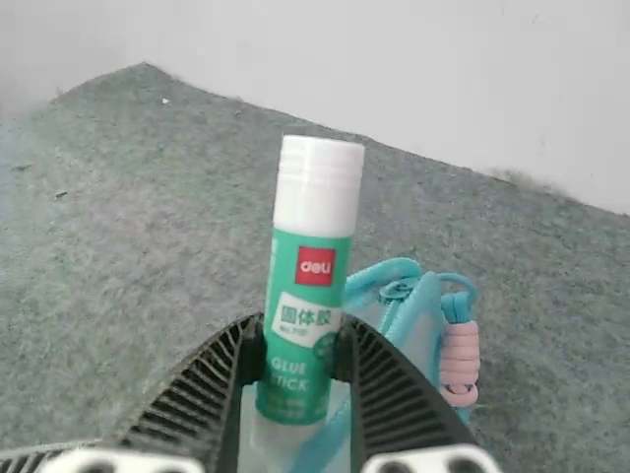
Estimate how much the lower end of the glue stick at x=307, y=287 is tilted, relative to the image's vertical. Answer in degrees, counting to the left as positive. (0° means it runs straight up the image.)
6

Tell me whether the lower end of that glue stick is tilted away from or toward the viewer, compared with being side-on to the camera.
away

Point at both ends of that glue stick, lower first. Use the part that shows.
x=290, y=449 and x=322, y=138

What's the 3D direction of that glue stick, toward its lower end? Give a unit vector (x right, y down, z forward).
x=-0.10, y=0.98, z=0.16

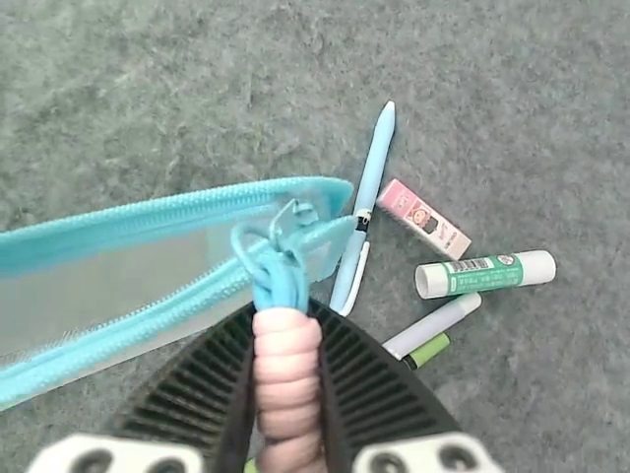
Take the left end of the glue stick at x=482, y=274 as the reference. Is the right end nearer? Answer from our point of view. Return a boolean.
false

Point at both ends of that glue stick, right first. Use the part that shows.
x=555, y=265 and x=415, y=282

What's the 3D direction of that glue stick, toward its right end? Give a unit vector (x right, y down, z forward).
x=0.98, y=-0.10, z=0.15

